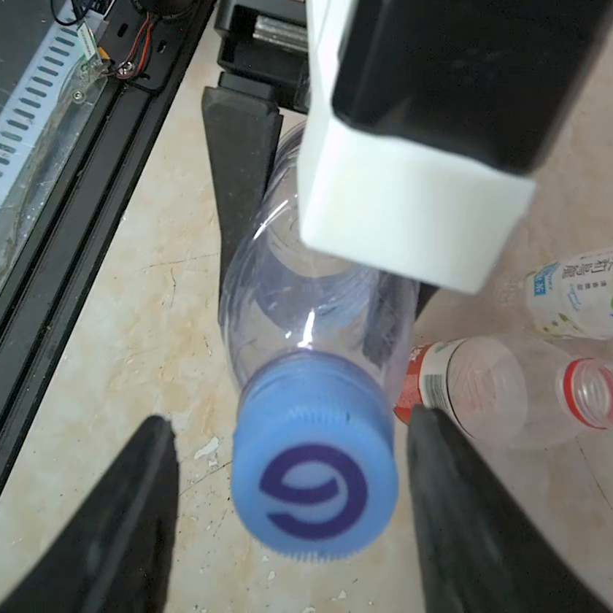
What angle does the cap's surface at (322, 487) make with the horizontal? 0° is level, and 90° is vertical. 36 degrees
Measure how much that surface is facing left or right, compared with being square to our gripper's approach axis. left by 1 degree
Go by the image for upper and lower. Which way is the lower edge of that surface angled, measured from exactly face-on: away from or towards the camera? away
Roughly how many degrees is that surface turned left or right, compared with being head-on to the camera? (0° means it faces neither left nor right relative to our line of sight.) right by 1 degree
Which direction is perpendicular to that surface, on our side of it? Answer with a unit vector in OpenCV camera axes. (-0.01, 0.47, -0.88)
